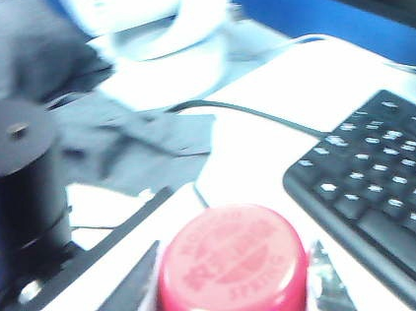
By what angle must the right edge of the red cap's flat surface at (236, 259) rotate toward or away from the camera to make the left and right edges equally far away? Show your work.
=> Normal (right, down, forward): x=-0.09, y=-0.76, z=-0.65
Result: Turn it 4° away from the camera.
